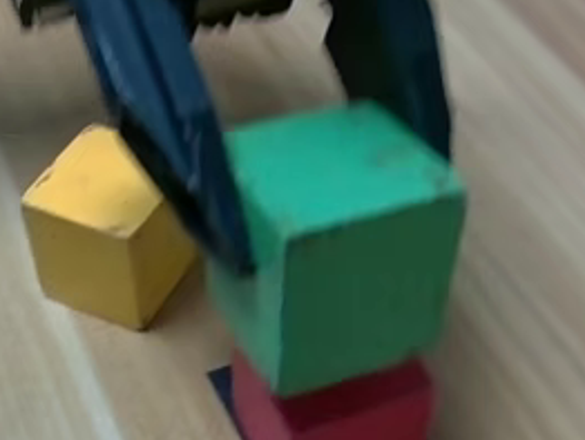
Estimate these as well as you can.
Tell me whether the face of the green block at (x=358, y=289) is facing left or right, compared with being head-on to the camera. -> Right
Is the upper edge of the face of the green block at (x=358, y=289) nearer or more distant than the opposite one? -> Nearer
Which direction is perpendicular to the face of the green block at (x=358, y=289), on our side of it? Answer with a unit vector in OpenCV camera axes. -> x=0.41, y=0.52, z=-0.75
